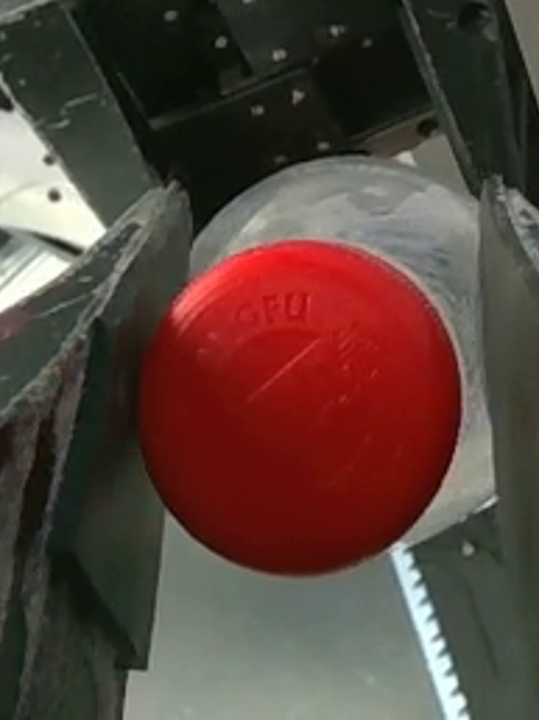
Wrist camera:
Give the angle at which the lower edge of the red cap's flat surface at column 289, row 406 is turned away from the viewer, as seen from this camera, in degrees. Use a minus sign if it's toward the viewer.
2
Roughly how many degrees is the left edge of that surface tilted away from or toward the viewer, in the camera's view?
Away from the viewer by 6°.
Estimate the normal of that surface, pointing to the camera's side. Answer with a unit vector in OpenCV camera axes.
(-0.13, 0.00, -0.99)
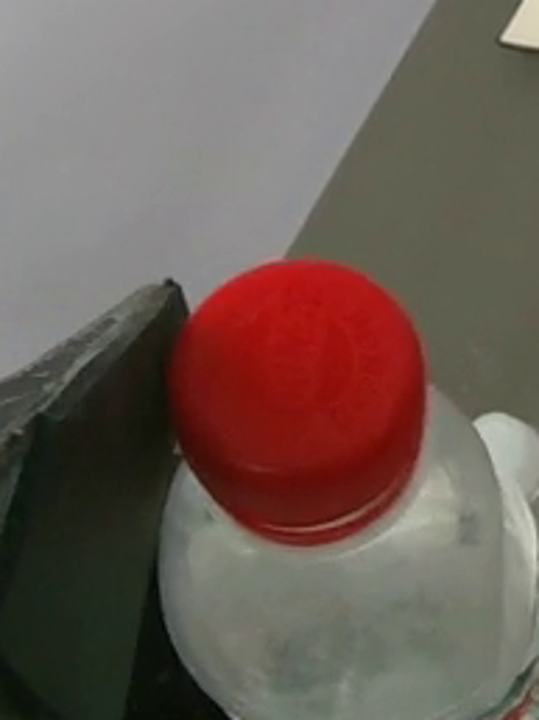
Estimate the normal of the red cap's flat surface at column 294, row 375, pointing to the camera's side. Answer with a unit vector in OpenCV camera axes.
(-0.08, -0.33, -0.94)
